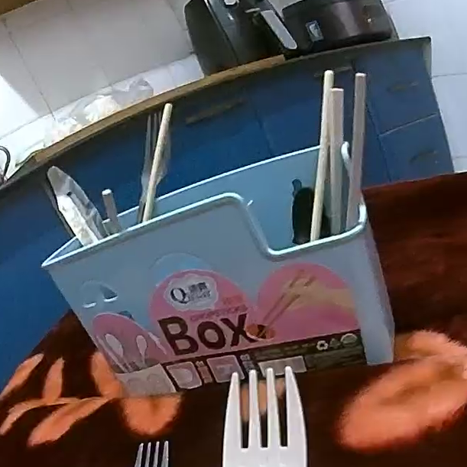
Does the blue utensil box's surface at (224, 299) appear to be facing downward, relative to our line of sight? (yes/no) Yes
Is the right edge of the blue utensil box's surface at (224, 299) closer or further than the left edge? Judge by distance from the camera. Closer
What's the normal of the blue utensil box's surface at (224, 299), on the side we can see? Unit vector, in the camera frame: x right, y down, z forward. (-0.23, 0.38, -0.90)
